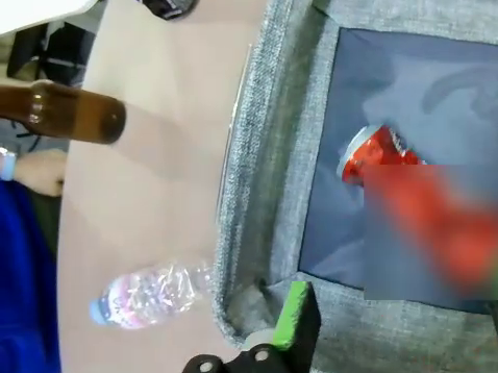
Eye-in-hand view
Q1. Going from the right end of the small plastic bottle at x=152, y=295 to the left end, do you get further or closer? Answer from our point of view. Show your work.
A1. Ends: left x=91, y=318; right x=212, y=271
Axis, right to left (right, down, forward): x=-0.85, y=0.40, z=0.35
Result: Further

